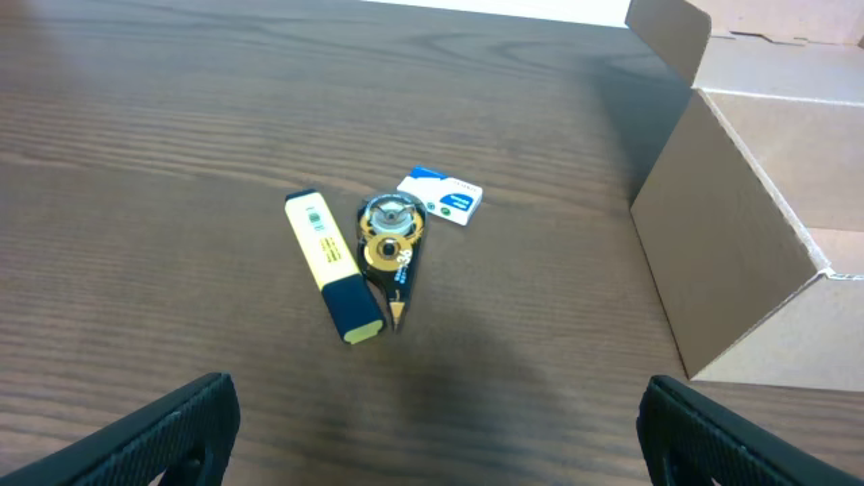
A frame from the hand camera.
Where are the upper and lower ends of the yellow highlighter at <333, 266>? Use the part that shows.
<298, 191> and <367, 339>

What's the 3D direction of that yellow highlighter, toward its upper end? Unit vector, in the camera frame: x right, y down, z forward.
[-0.46, -0.70, 0.55]

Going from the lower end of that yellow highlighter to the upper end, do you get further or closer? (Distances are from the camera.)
further

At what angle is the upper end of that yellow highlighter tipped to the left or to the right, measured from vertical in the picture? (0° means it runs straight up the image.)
25° to the left

